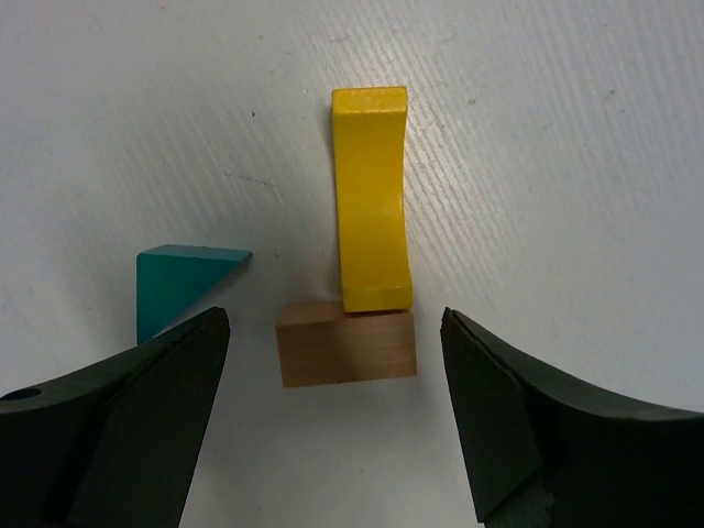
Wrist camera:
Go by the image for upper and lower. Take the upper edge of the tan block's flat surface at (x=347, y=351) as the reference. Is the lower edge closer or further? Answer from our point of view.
Further.
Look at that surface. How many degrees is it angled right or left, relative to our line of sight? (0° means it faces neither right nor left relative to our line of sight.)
0°.
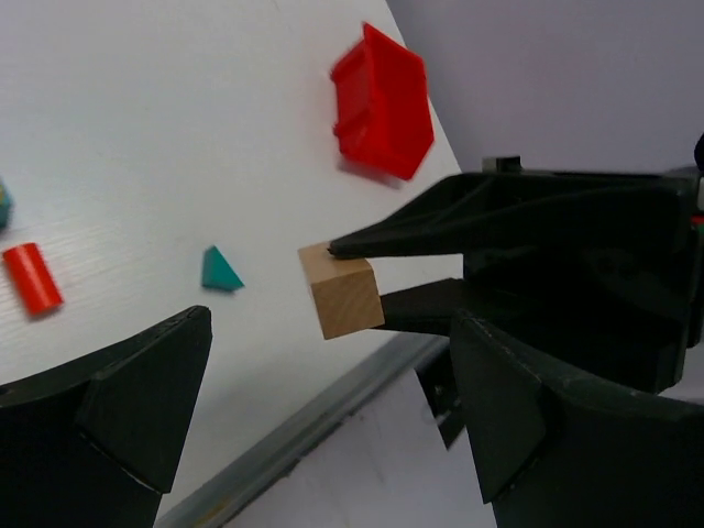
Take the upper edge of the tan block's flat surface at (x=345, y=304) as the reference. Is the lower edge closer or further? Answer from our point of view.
Further.
